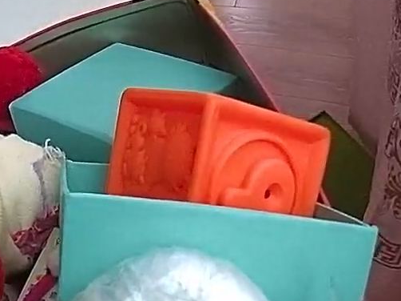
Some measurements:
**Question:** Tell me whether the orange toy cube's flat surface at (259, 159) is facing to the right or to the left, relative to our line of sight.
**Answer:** To the right

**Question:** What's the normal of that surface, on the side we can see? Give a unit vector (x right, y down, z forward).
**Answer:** [0.58, 0.11, -0.81]

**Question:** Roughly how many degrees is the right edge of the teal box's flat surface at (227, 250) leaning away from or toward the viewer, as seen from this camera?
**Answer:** Away from the viewer by 20°

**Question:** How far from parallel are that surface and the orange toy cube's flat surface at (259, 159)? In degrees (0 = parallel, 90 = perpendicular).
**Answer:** 19°

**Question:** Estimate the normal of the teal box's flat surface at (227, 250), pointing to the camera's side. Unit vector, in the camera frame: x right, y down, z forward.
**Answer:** [0.29, 0.06, -0.96]

